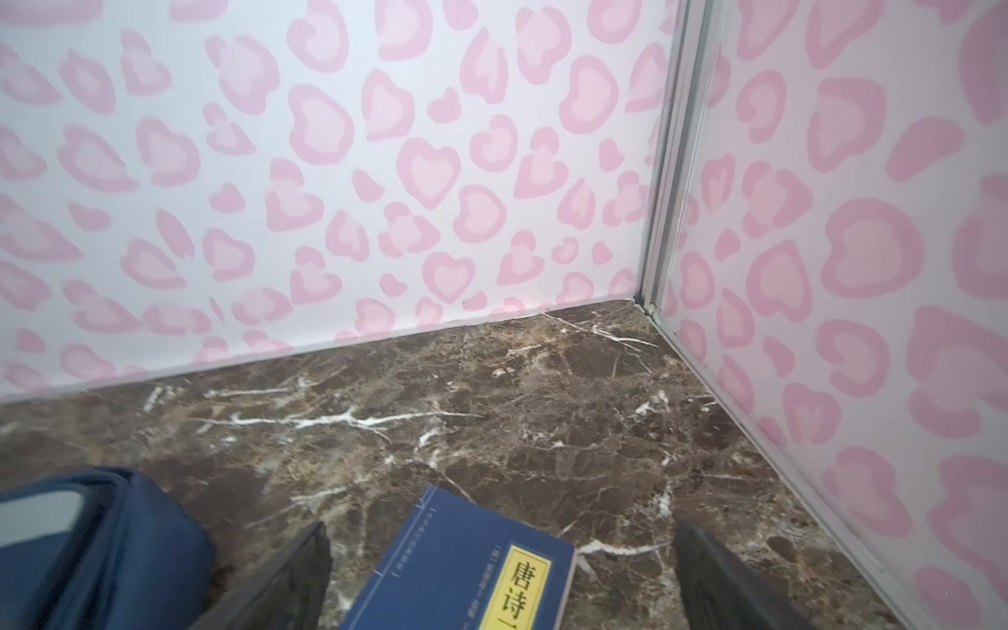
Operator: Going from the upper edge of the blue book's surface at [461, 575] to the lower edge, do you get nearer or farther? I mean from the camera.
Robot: Nearer.
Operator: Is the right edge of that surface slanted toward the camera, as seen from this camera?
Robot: Yes.
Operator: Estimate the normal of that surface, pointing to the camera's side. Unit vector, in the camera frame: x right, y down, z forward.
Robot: x=-0.14, y=-0.81, z=-0.58
